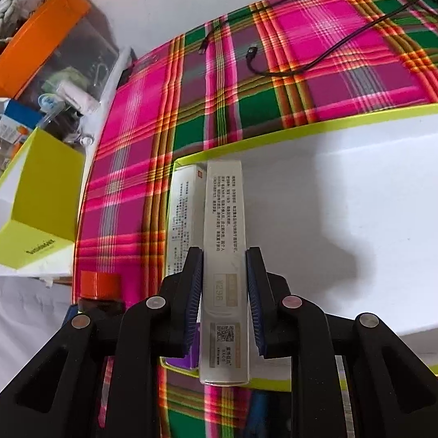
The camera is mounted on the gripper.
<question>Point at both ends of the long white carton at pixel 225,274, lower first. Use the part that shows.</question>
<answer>225,385 and 224,161</answer>
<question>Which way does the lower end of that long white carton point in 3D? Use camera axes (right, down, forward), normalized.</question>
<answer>x=-0.01, y=0.90, z=-0.43</answer>
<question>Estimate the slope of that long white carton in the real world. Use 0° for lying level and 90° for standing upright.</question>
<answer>7 degrees.</answer>
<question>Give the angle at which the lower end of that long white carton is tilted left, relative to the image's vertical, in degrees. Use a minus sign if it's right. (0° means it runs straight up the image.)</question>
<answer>0</answer>
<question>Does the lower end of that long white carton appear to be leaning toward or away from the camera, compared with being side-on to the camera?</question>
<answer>Toward.</answer>
